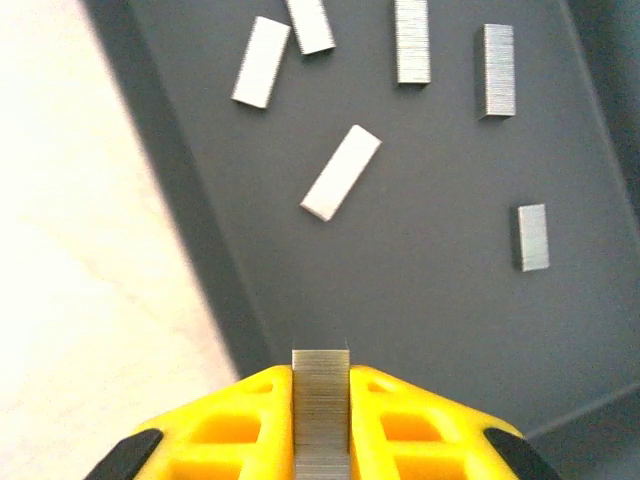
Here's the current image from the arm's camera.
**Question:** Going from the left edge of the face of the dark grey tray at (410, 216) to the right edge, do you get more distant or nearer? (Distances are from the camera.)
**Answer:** more distant

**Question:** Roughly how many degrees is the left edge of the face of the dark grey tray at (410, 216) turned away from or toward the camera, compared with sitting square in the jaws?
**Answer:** 6° toward

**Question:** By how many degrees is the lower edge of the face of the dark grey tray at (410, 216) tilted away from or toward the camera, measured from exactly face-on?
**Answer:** 0°

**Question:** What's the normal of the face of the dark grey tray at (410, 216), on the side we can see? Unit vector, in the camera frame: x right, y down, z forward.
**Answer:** x=0.11, y=0.05, z=-0.99

